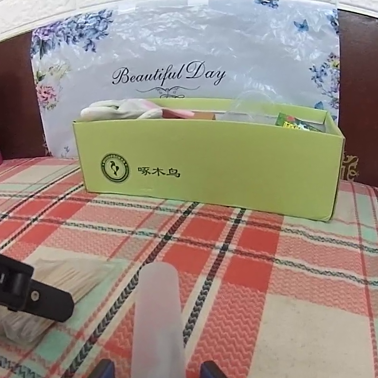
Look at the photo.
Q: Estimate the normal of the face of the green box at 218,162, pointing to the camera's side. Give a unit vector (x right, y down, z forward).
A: x=-0.30, y=0.40, z=-0.87
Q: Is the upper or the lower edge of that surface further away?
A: lower
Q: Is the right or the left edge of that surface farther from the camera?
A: left
